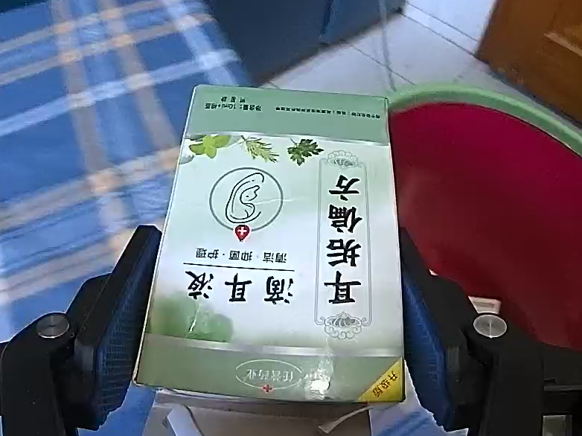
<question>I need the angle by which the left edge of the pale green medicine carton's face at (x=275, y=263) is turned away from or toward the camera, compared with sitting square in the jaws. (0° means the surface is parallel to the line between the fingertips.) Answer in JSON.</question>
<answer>{"direction": "away", "degrees": 1}</answer>
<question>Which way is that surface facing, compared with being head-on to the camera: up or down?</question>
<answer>Up</answer>
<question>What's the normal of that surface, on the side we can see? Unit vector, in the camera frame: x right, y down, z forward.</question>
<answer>(0.02, -0.46, -0.89)</answer>
